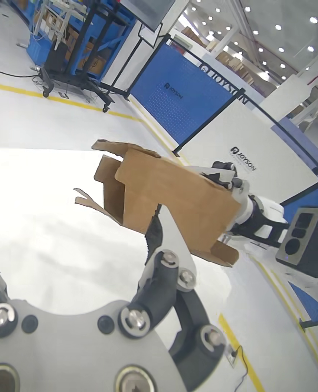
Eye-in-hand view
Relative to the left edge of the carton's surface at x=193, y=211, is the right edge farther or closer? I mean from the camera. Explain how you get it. Normal (right, down, forward): x=0.50, y=0.30, z=-0.81
Result: Farther
